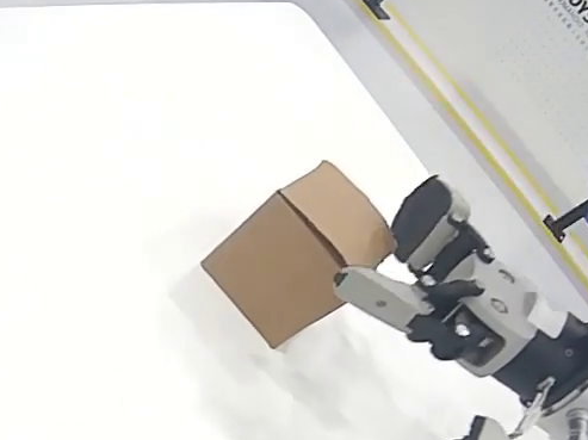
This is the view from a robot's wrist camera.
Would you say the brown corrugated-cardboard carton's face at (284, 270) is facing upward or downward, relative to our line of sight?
down
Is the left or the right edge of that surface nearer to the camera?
right
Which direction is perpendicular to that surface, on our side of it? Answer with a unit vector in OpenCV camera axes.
[-0.33, 0.34, -0.88]
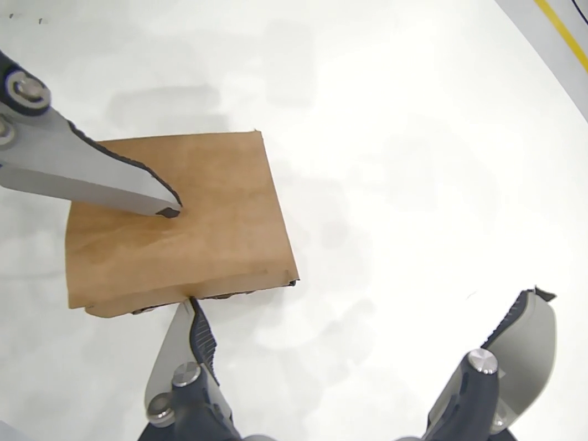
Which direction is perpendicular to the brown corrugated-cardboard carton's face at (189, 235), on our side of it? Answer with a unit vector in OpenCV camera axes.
[0.05, -0.48, -0.88]
